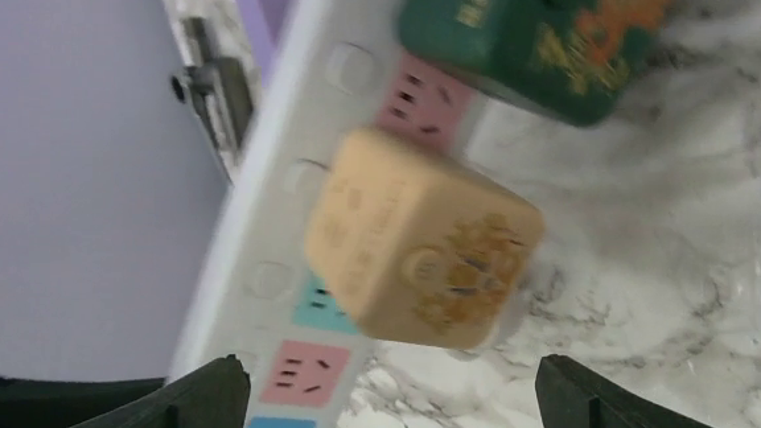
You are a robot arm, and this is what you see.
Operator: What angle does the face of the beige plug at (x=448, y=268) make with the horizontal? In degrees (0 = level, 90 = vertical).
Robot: 71 degrees
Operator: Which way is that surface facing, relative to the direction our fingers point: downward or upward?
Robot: upward
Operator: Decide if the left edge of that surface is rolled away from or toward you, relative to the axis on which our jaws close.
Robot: toward me
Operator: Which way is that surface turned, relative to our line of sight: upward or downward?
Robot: downward
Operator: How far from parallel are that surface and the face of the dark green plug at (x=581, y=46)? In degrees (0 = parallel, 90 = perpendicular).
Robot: 4 degrees
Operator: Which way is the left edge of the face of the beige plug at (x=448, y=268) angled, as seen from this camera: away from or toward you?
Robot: toward me
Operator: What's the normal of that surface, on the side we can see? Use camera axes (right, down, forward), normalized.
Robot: (0.35, 0.35, -0.87)
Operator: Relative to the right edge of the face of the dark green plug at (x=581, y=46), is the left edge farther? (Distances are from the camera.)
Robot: no
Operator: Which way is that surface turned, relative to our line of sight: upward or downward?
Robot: downward
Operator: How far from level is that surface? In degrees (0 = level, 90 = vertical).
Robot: 68 degrees
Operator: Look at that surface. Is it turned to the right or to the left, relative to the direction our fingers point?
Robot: to the right
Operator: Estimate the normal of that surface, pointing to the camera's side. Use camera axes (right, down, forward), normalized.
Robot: (0.29, 0.40, -0.87)
